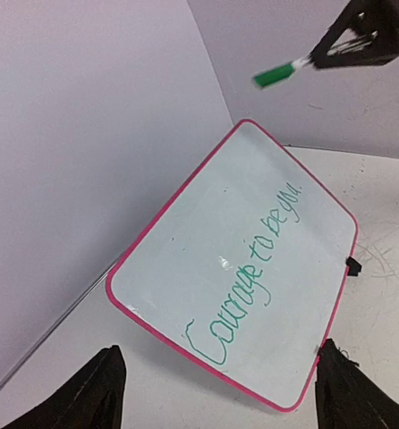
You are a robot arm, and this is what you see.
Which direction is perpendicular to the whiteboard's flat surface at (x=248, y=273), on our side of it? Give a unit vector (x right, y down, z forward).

[0.40, -0.37, -0.84]

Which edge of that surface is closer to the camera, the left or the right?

Left

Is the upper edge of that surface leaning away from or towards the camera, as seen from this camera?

Away

